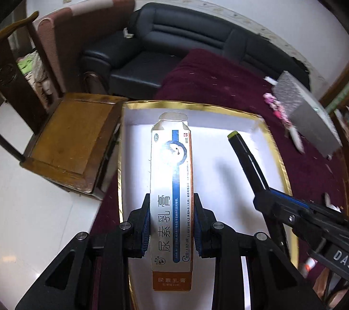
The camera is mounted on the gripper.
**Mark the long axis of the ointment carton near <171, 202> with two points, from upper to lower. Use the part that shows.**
<169, 111> and <172, 291>

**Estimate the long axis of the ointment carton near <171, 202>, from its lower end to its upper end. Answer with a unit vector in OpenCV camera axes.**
(-0.02, -0.96, 0.28)

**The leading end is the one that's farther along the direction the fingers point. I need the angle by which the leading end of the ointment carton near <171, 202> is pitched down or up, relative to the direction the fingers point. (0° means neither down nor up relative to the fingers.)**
61° up

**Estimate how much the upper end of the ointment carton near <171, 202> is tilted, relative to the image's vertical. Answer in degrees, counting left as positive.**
1

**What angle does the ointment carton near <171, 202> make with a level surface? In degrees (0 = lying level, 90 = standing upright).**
11°

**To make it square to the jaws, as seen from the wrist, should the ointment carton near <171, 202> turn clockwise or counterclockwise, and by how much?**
turn it 1° clockwise

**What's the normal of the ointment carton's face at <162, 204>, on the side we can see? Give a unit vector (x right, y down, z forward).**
(0.02, -0.28, -0.96)

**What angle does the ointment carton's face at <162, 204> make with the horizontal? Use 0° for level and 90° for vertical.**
17°

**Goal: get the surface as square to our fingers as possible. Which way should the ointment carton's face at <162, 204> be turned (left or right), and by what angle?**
turn it 2° right

